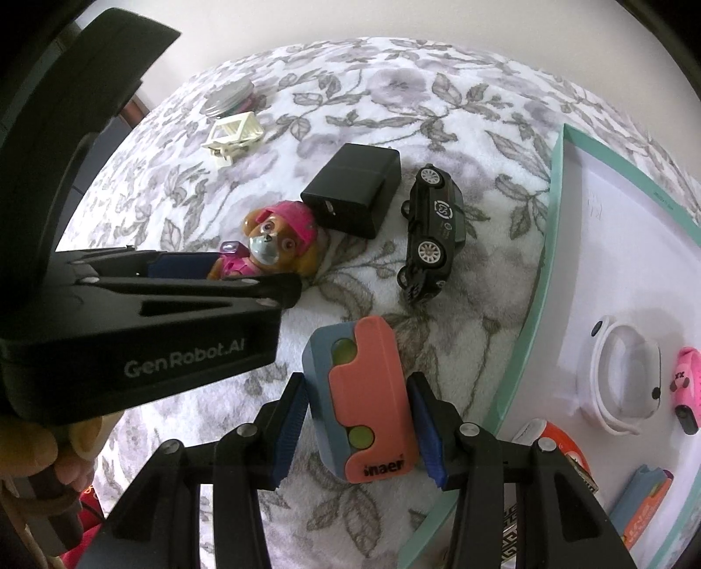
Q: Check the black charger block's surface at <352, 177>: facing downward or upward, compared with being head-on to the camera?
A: Up.
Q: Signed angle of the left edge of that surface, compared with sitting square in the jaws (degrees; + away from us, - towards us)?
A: 10
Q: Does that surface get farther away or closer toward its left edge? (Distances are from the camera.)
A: Farther away.
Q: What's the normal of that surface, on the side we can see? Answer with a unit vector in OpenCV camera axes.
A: (-0.19, -0.46, -0.87)
